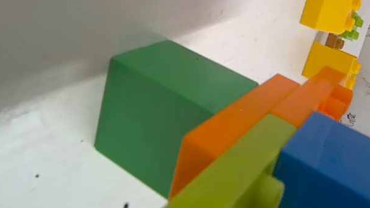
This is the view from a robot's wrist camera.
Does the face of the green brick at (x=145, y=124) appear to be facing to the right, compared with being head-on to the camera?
No

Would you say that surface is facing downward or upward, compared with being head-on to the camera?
Downward

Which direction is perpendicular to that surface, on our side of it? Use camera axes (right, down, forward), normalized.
[-0.41, 0.36, -0.84]

